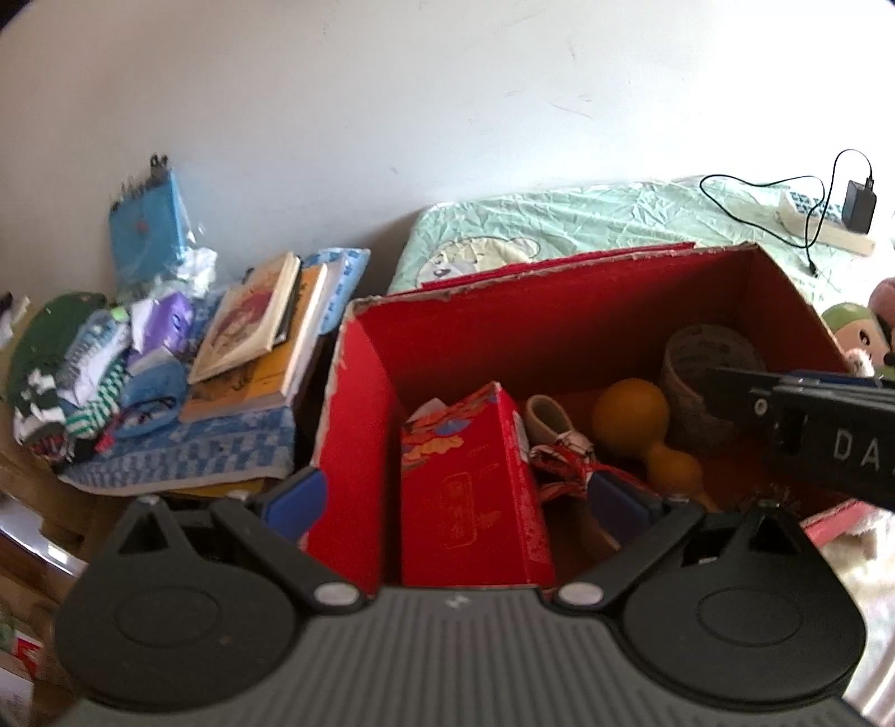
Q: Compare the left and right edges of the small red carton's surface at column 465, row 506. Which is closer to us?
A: Right.
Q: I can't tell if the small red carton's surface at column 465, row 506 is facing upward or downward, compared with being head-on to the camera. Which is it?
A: Up.
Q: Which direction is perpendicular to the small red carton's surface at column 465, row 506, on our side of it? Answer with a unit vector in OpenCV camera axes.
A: [-0.55, -0.52, -0.65]
